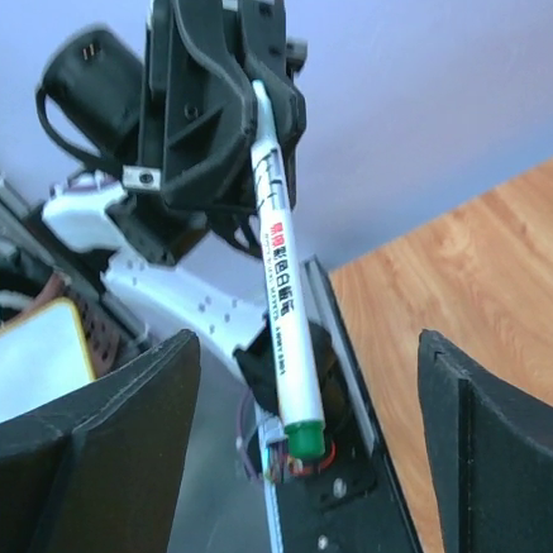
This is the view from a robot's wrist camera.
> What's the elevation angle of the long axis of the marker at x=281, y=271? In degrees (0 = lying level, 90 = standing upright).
24 degrees
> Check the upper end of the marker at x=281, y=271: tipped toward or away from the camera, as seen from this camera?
Away from the camera
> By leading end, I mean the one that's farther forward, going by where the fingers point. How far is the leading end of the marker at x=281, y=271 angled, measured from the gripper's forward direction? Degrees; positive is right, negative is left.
-9
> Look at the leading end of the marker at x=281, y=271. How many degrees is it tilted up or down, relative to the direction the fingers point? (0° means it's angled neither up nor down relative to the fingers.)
Up by 12 degrees
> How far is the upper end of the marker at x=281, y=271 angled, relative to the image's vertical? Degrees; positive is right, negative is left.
-8
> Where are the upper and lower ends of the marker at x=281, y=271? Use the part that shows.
x=256, y=81 and x=307, y=460
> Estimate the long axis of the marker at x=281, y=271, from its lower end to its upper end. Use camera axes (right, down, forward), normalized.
x=-0.11, y=-0.87, z=0.48
